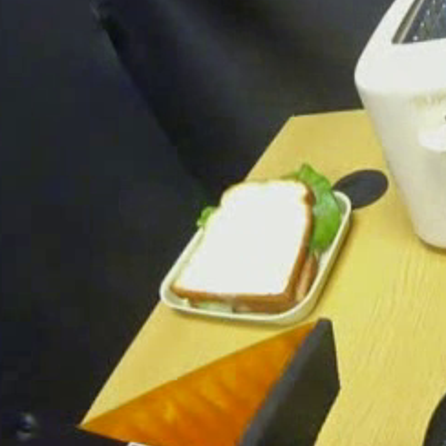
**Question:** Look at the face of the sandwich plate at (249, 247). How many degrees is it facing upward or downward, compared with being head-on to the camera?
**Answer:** 42 degrees up

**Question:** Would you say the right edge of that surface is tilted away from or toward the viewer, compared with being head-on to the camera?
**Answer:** toward

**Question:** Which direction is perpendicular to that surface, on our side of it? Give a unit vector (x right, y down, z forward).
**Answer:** (-0.37, -0.66, -0.65)

